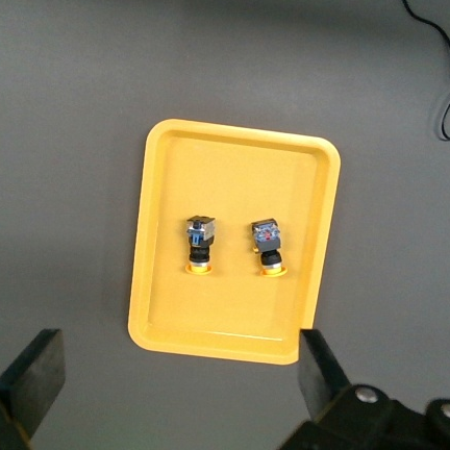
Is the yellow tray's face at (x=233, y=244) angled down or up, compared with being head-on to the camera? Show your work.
Normal (right, down, forward): x=0.07, y=0.21, z=-0.98
Result: Down.
